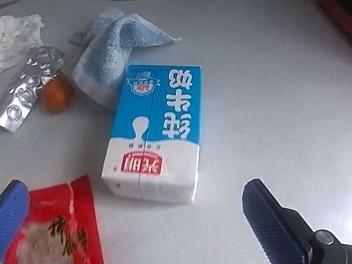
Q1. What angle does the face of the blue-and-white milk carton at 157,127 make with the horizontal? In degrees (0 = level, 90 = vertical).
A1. 1 deg

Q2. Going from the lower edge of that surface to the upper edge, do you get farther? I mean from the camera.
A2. yep

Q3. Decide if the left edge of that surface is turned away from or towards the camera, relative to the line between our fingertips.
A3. away

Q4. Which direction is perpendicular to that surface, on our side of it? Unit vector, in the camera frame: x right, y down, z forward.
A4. x=-0.02, y=-0.52, z=-0.85

